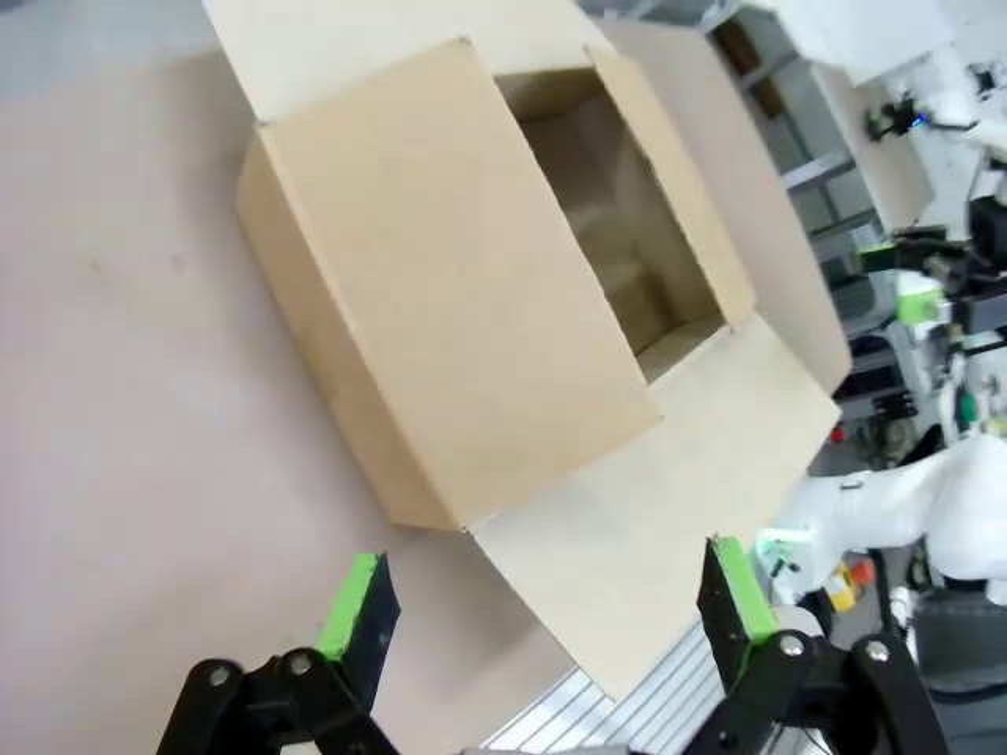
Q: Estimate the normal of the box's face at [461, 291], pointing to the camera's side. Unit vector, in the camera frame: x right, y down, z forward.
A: x=0.09, y=0.04, z=-1.00
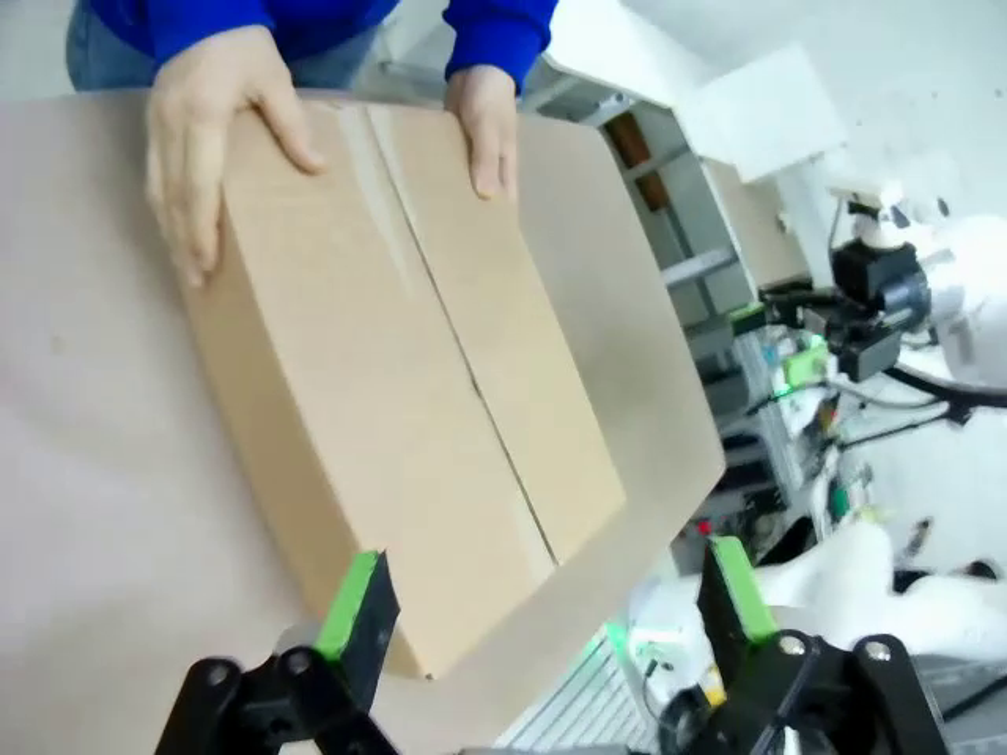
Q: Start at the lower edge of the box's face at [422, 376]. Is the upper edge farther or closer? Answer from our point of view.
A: farther
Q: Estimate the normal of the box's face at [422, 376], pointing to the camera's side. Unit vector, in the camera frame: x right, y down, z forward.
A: x=0.69, y=-0.26, z=-0.67
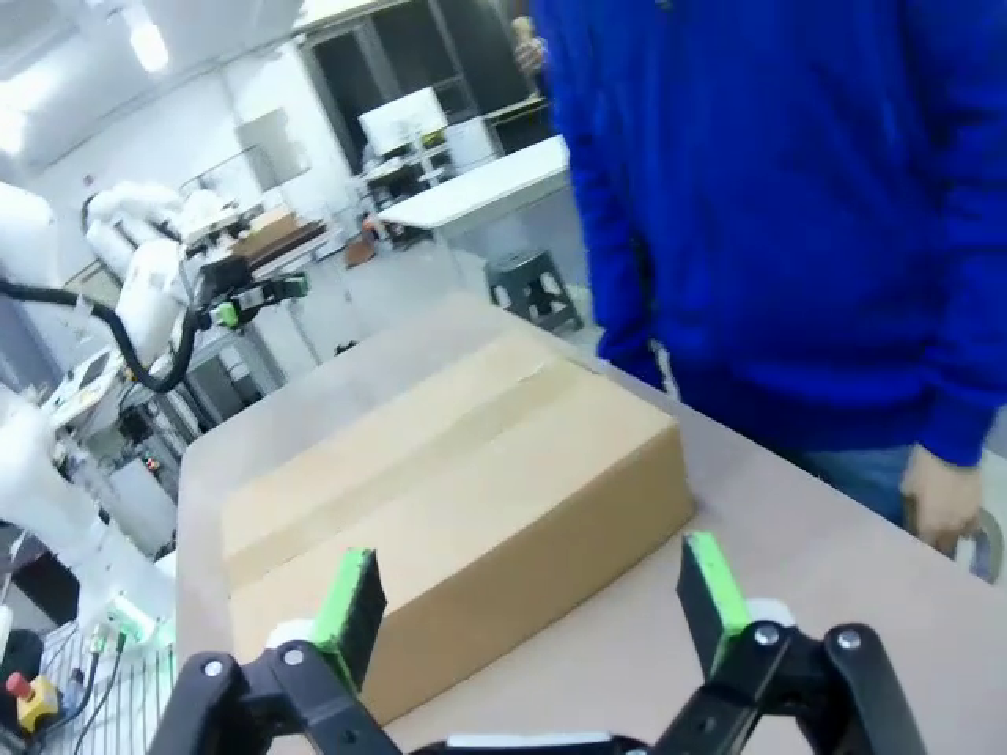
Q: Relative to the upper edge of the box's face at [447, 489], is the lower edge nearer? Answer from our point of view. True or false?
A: true
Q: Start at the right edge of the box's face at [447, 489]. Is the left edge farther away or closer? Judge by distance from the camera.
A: farther away
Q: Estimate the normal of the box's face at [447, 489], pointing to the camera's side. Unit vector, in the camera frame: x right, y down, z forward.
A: x=-0.32, y=-0.81, z=-0.48
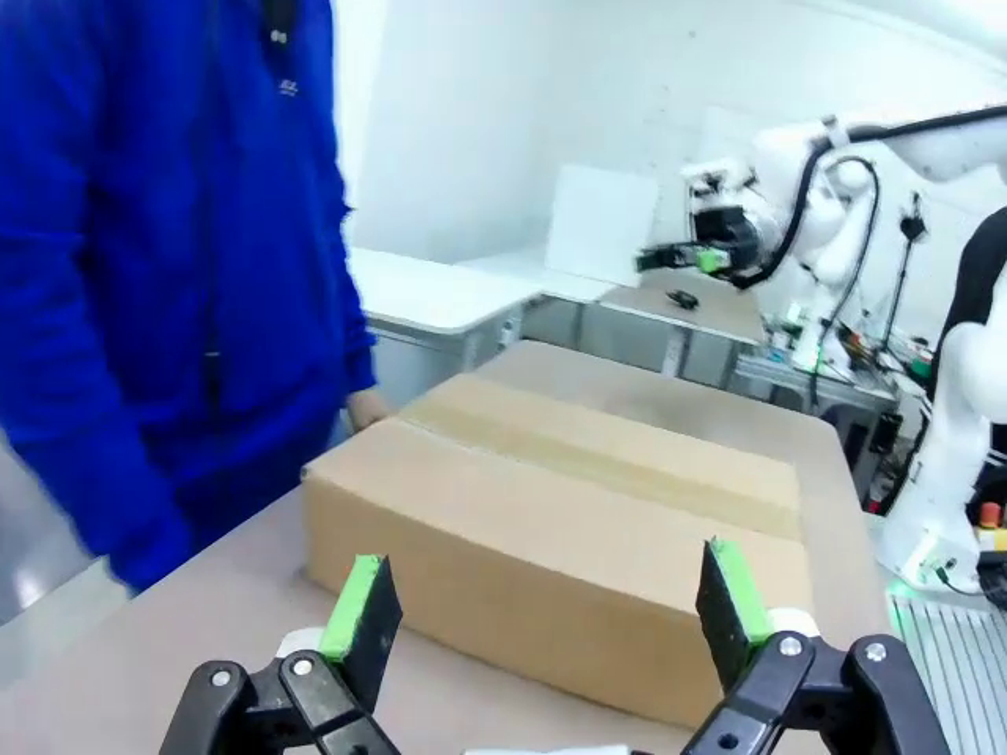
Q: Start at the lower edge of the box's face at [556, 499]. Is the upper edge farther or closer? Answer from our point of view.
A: farther
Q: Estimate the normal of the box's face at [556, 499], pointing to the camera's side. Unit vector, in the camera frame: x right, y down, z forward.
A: x=0.12, y=-0.92, z=-0.36
